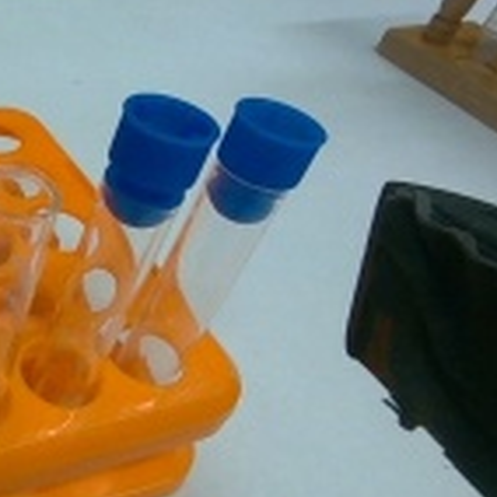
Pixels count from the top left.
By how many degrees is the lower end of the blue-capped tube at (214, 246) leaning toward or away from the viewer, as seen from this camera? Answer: 37 degrees away
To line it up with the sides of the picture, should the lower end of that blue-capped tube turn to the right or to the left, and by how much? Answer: Turn it 31 degrees right
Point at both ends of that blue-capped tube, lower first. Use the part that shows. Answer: (135, 377) and (295, 108)
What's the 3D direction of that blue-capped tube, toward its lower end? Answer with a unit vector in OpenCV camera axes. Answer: x=-0.43, y=0.71, z=0.56
